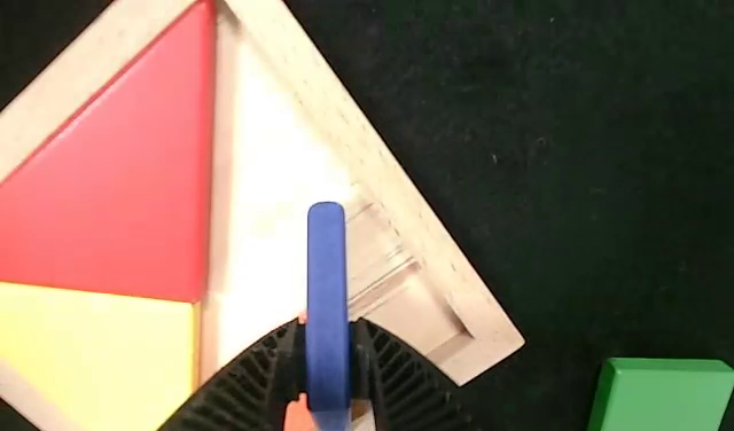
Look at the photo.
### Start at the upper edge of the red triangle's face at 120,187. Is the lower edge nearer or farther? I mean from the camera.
farther

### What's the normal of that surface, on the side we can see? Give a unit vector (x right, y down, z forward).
(0.07, 0.22, -0.97)

